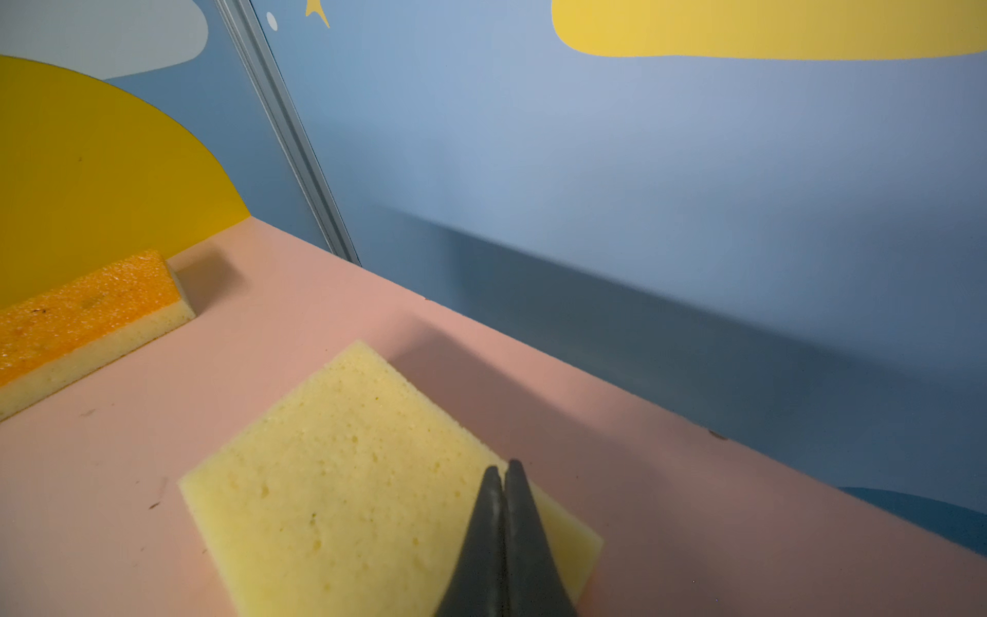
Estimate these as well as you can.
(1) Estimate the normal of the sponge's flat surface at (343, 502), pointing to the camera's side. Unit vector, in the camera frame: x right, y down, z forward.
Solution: [-0.03, -0.69, -0.73]
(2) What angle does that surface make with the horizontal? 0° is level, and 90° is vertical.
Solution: 4°.
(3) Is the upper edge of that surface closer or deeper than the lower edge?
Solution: Deeper.
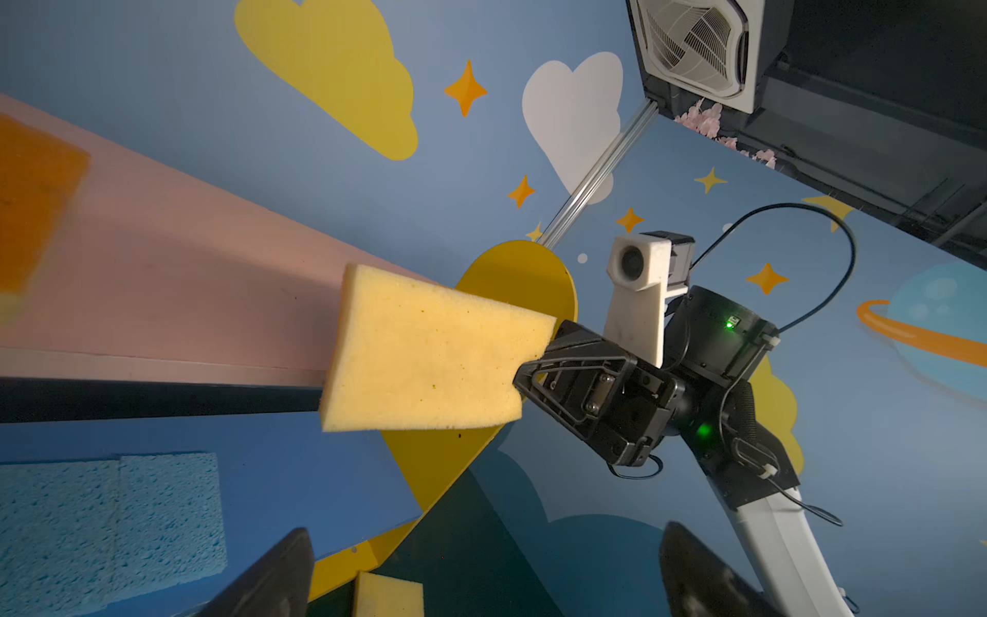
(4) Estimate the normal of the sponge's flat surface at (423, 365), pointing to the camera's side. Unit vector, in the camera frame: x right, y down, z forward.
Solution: [0.58, 0.20, -0.79]
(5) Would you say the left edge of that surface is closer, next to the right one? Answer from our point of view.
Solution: Yes.
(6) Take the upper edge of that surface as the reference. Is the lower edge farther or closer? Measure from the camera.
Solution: Farther.
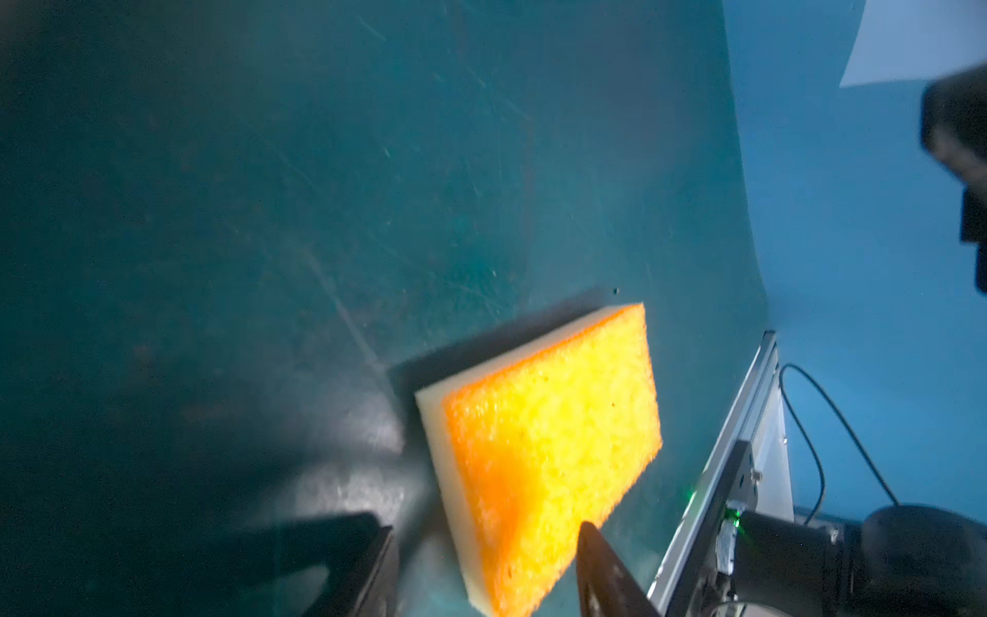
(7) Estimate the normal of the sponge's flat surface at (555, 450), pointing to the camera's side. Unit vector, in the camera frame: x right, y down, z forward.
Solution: [0.65, -0.09, -0.75]
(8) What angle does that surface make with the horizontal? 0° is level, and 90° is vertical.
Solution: 2°.
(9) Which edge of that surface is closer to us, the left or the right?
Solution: Left.
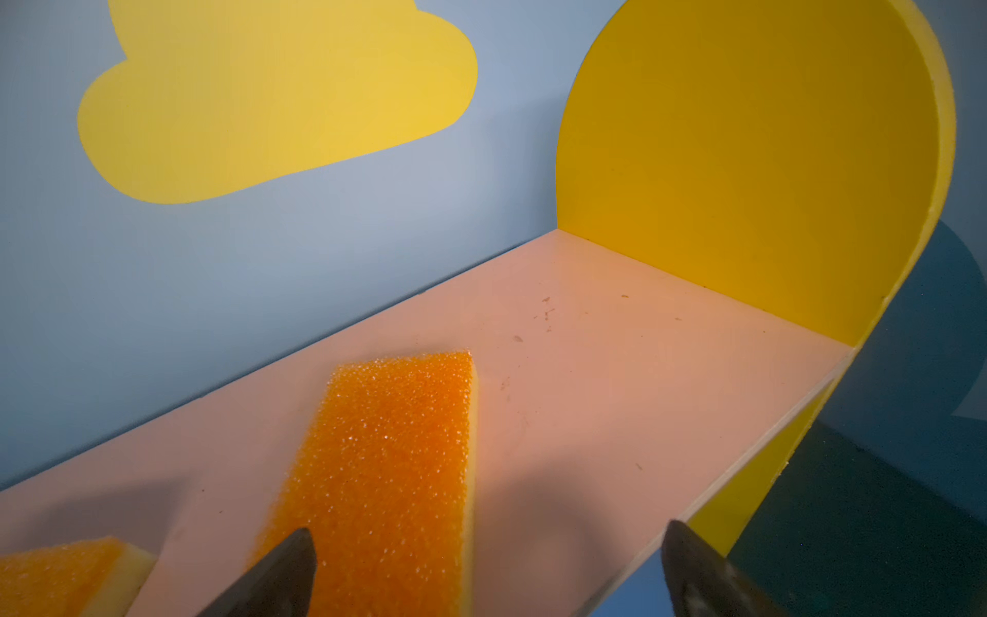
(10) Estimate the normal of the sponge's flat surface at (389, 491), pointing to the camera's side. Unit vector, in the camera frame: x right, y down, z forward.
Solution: [-0.14, -0.80, -0.58]
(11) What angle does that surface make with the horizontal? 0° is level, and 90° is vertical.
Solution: 0°.
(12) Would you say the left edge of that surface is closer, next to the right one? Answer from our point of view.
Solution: No.
